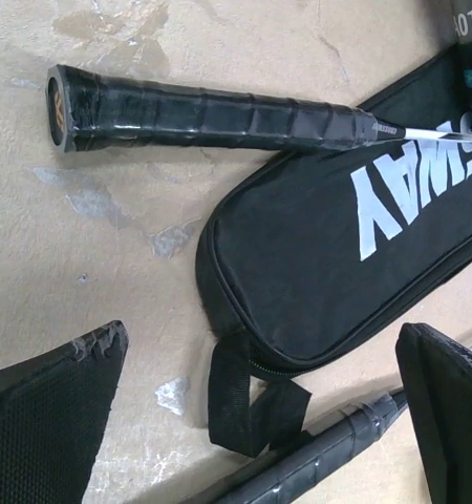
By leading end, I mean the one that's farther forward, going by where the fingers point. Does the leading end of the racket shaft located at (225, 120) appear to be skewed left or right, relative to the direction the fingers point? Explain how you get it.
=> Ends: right (384, 136); left (47, 104)
Axis, left to right (right, down, forward): (0.84, -0.10, 0.54)
Fingers: (0.09, -0.73, 0.68)
Result: Right.
